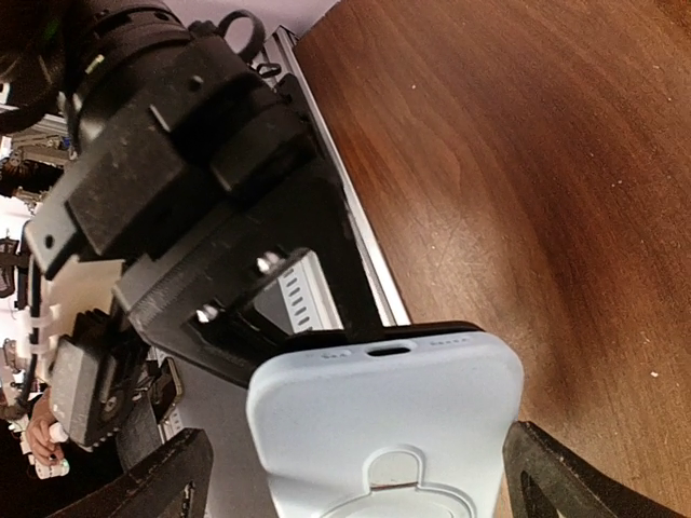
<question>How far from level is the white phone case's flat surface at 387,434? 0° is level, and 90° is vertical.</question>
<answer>45°.</answer>
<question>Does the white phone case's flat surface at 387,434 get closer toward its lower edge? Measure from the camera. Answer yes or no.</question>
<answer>No.</answer>
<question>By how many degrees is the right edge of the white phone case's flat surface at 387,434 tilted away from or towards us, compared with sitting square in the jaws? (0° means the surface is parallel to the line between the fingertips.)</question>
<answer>4° away.</answer>
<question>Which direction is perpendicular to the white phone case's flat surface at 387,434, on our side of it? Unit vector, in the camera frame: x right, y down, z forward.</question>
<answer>(0.05, 0.21, -0.98)</answer>
